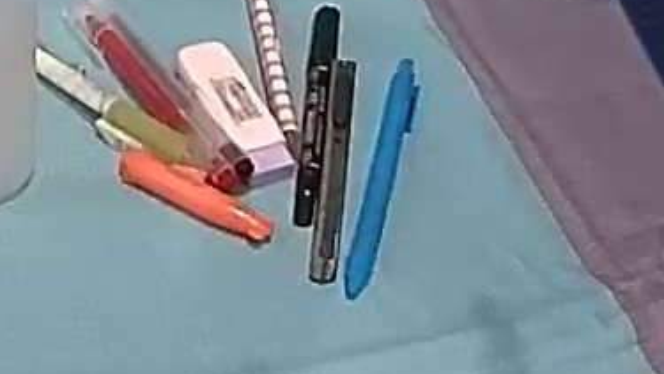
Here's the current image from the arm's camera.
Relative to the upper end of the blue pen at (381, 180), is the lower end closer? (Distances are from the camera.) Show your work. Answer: Ends: lower (349, 300); upper (409, 59)
Axis, upper to lower (right, down, forward): (-0.19, 0.71, -0.67)
Result: yes
